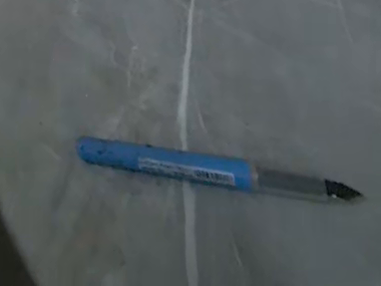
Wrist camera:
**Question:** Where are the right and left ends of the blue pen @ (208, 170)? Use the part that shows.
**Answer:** (361, 196) and (77, 148)

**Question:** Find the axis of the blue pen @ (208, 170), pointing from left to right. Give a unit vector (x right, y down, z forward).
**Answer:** (1.00, 0.01, -0.02)

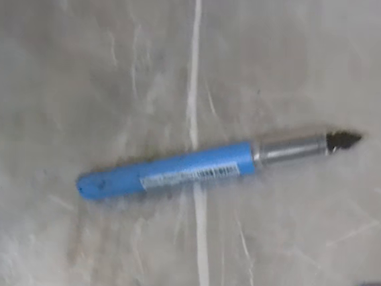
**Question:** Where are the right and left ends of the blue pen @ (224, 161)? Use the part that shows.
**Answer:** (360, 137) and (77, 188)

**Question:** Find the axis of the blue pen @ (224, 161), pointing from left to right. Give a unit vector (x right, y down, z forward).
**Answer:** (0.92, -0.21, -0.34)

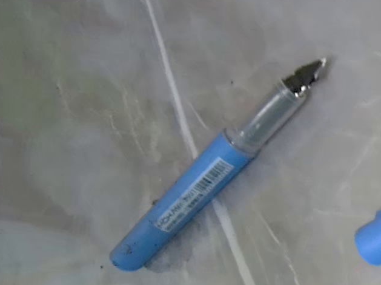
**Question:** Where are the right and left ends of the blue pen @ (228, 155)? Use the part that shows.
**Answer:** (325, 58) and (116, 267)

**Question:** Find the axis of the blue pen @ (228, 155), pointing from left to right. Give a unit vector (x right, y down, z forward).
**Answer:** (0.54, -0.65, -0.53)

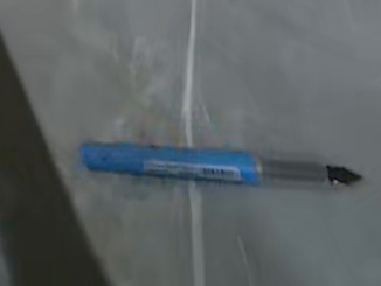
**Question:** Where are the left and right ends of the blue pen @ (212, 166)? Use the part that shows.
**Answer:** (78, 157) and (361, 176)

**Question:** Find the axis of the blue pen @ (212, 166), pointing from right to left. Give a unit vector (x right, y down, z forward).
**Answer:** (-1.00, 0.04, 0.02)

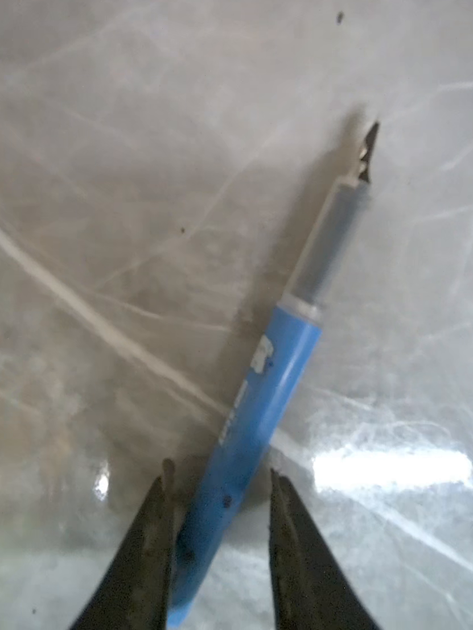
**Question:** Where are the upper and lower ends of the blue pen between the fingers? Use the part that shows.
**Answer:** (379, 123) and (165, 622)

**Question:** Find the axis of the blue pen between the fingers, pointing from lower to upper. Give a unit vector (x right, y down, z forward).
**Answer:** (0.41, -0.91, -0.08)

